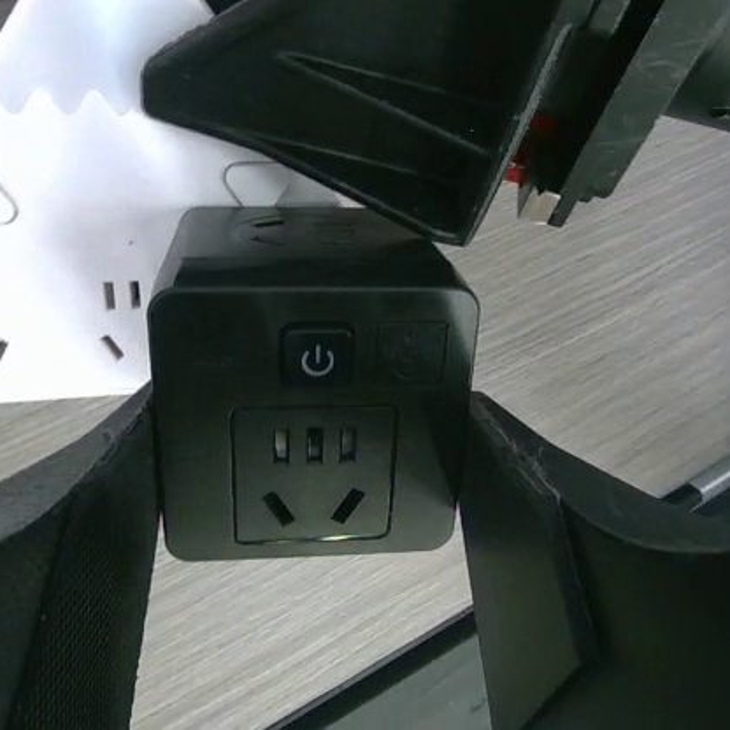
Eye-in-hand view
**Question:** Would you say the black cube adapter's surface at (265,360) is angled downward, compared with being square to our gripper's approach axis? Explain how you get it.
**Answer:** Normal (right, down, forward): (0.12, 0.31, -0.94)
Fingers: (-0.03, -0.81, 0.58)
Result: Nope.

